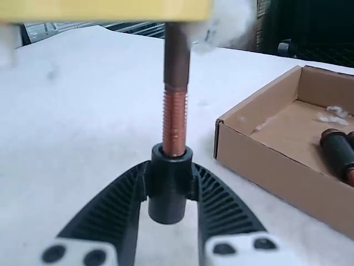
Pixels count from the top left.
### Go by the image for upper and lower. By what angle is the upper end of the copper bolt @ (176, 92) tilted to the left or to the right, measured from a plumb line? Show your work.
Ends: upper (178, 23); lower (174, 156)
Axis, lower to upper (right, down, forward): (0.03, -0.90, -0.43)
Up: (-0.08, -0.82, -0.57)
Result: 7° to the right.

